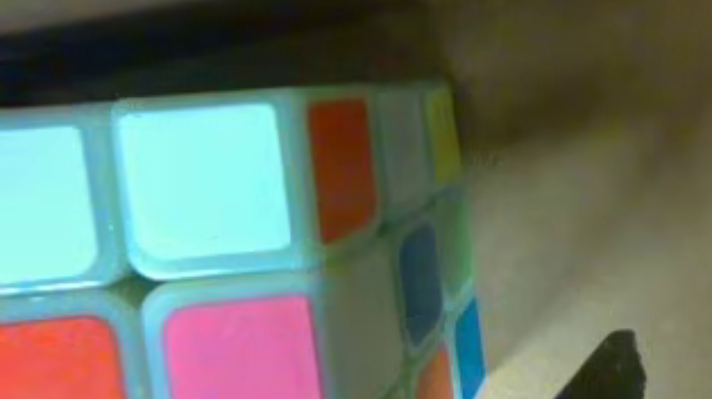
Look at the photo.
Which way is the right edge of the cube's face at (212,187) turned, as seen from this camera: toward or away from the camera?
toward

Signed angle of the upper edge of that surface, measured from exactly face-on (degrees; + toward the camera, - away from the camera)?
6

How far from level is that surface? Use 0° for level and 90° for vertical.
4 degrees

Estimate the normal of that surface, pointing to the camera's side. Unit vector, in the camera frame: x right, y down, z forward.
[-0.32, 0.12, -0.94]

